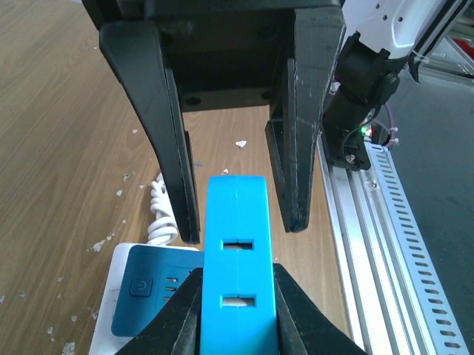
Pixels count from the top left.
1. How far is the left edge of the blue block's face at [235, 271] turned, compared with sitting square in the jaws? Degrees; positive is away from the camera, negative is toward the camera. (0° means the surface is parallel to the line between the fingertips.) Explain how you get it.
Normal (right, down, forward): x=0.02, y=-0.43, z=-0.90
Line between the fingertips: x=1.00, y=-0.01, z=0.00
Result: -2
